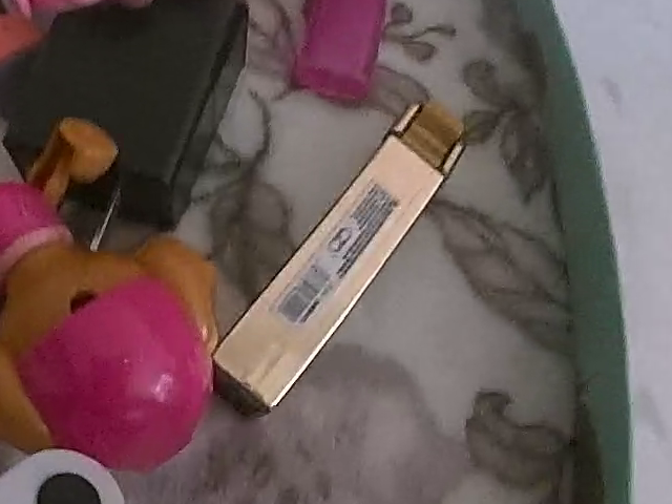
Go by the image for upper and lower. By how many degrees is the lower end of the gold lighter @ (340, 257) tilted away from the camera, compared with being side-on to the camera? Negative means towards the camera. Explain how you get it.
Ends: lower (228, 400); upper (445, 111)
Axis, upper to lower (right, down, forward): [-0.55, 0.71, -0.44]
Result: -28

